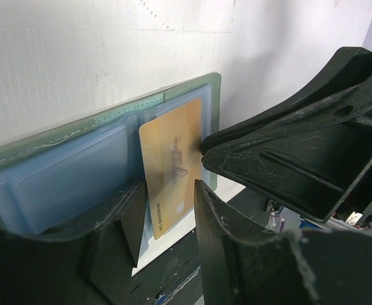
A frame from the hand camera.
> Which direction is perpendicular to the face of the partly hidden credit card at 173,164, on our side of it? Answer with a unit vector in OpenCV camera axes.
x=0.75, y=0.31, z=-0.58
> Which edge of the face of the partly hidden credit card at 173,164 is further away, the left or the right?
The right edge.
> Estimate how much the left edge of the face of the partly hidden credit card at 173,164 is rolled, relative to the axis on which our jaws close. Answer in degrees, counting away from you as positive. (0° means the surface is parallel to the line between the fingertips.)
-47
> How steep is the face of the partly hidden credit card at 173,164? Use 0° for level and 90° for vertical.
1°.
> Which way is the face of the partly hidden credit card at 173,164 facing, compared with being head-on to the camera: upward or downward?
Downward.
